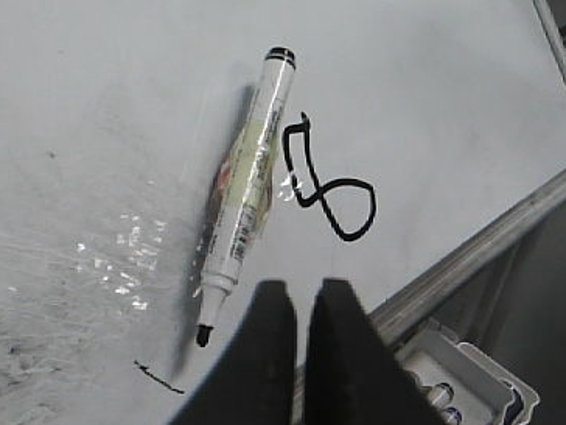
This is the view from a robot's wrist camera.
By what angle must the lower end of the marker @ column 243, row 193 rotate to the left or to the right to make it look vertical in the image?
turn it right by 15 degrees
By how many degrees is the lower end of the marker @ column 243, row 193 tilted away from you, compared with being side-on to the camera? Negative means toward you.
-26
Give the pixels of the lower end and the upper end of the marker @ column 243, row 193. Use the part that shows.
column 202, row 346 and column 282, row 47
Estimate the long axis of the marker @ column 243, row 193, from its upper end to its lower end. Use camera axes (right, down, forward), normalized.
x=-0.21, y=0.88, z=-0.42
